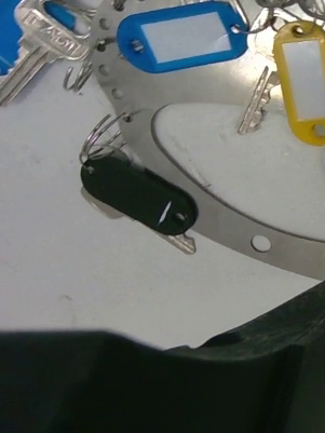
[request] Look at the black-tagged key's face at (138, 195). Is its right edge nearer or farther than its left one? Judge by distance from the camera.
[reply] nearer
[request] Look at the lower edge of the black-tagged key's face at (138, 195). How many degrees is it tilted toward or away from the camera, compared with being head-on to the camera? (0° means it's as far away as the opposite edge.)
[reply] away by 20 degrees
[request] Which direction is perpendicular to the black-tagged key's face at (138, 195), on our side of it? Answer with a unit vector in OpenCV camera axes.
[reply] (-0.47, 0.33, -0.82)
